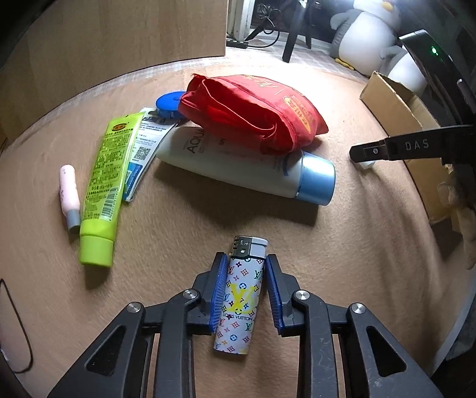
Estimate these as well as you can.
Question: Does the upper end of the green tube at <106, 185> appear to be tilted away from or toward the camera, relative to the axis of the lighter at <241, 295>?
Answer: Away.

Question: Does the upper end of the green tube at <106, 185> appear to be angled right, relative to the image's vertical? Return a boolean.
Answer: True

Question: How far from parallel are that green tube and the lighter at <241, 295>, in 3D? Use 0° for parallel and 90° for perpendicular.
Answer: 20°.

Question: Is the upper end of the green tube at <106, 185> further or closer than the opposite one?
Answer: Further.

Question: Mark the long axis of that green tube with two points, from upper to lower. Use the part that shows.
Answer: <129, 107> and <98, 266>

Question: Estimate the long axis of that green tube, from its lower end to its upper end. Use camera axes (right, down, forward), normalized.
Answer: (-0.16, -0.88, 0.44)

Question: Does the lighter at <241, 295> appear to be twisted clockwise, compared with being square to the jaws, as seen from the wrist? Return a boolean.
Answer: True

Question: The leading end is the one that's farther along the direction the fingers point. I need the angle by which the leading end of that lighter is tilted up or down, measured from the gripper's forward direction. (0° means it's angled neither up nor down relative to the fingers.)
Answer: Up by 52°.

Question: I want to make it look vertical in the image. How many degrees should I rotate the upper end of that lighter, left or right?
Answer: Turn it left by 11°.

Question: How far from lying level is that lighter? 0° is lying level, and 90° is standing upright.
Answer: 0°.

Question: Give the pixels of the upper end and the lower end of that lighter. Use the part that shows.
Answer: <251, 236> and <230, 352>

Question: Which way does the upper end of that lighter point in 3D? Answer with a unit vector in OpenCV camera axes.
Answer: (0.19, -0.88, 0.43)

